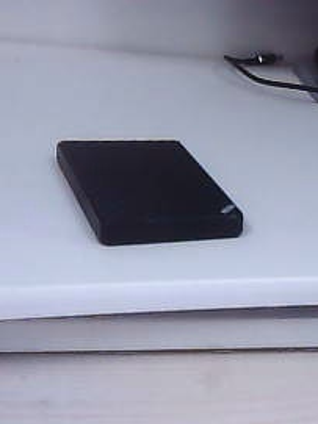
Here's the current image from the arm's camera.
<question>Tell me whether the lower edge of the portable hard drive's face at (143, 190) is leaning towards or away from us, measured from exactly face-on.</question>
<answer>Towards us</answer>
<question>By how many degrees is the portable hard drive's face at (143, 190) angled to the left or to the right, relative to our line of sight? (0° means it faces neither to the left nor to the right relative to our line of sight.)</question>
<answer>5 deg to the right</answer>
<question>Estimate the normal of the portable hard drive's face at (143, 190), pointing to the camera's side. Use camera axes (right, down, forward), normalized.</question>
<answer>(0.04, -0.91, -0.42)</answer>
